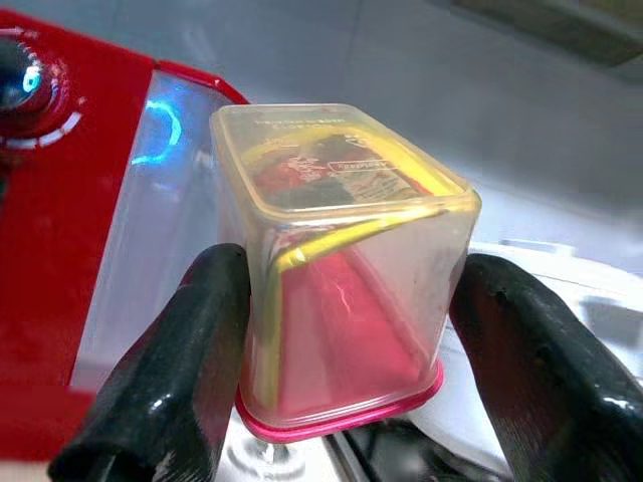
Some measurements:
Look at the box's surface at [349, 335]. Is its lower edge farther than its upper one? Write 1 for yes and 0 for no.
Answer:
1
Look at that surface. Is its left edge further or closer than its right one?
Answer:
Closer
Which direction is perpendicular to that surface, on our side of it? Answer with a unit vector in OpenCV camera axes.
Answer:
(0.26, 0.47, -0.84)
